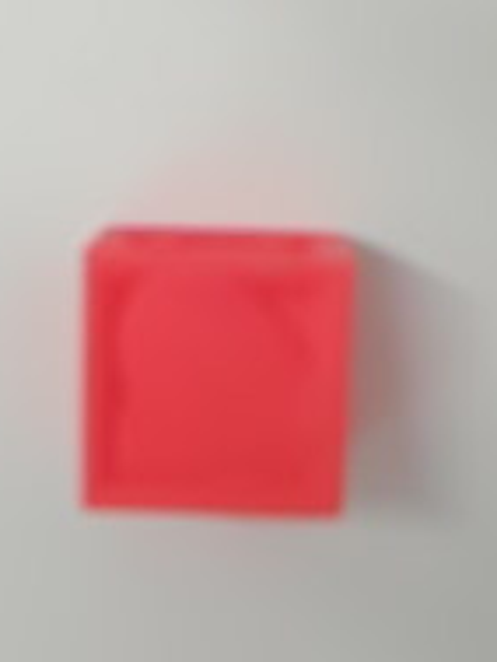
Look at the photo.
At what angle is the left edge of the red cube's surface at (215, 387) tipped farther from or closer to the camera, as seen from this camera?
1 deg closer to the camera.
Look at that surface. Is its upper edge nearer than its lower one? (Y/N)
Y
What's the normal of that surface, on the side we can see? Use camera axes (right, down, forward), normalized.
(0.03, 0.11, -0.99)
